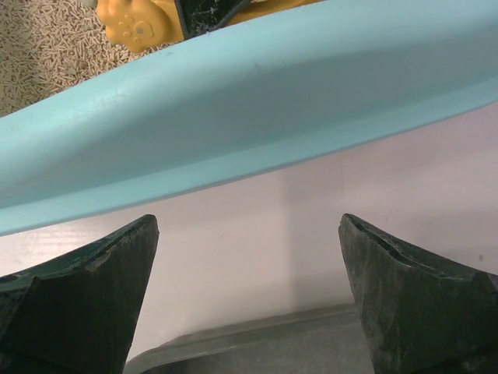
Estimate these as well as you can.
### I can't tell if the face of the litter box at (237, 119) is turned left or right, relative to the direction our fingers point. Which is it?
Right

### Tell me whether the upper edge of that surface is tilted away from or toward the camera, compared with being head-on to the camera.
Toward the camera

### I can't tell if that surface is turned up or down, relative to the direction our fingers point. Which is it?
Down

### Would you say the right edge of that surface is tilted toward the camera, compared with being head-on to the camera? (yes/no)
No

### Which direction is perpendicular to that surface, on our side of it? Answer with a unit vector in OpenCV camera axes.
(0.26, 0.93, -0.27)

